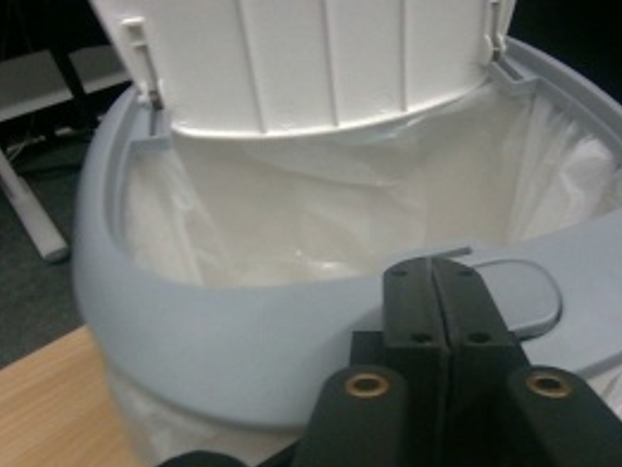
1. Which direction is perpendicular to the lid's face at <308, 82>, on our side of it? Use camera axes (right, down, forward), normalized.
[0.20, 0.55, -0.81]
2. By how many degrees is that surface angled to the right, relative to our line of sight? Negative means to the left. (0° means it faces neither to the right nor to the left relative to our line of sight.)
12
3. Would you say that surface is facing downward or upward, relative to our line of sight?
Down
